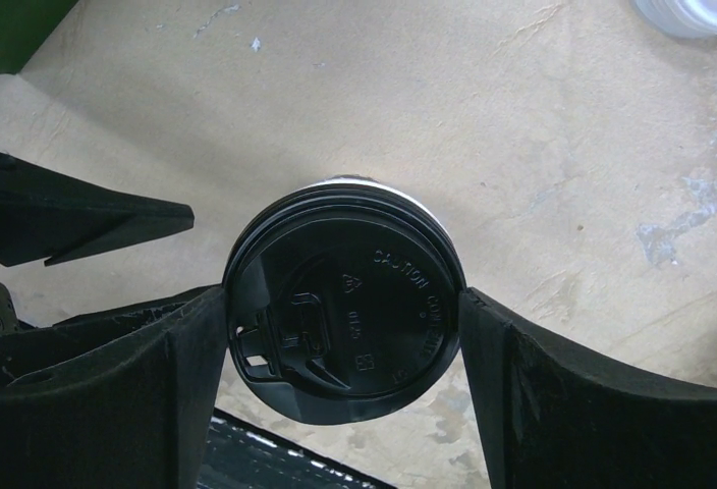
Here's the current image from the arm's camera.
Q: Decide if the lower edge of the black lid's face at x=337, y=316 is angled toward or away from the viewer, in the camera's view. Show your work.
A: Normal (right, down, forward): [0.03, 0.22, -0.97]
Result: Away
